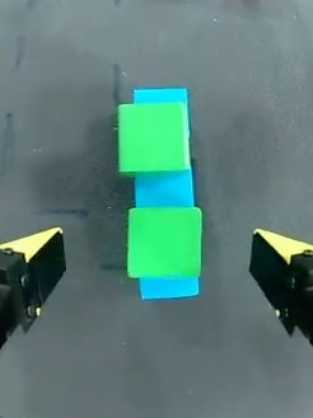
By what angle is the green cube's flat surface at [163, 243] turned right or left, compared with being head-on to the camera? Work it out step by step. Normal (right, down, forward): [-0.03, 0.01, -1.00]
Result: 0 degrees
